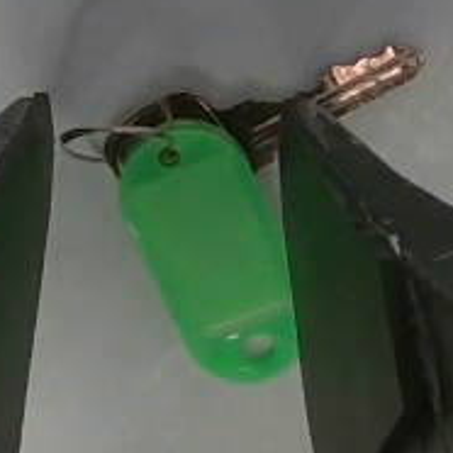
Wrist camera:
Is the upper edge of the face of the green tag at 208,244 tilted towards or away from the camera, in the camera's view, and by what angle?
26° towards.
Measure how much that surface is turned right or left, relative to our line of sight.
3° right.
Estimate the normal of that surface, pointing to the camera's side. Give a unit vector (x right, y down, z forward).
(0.06, 0.42, -0.90)
